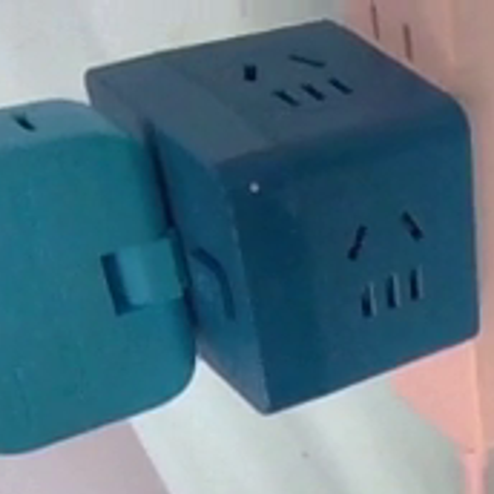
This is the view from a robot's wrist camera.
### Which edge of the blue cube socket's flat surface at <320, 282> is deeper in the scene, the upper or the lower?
Lower.

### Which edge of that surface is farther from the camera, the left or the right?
Right.

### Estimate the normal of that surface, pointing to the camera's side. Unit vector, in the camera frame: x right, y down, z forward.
(0.46, 0.36, -0.81)

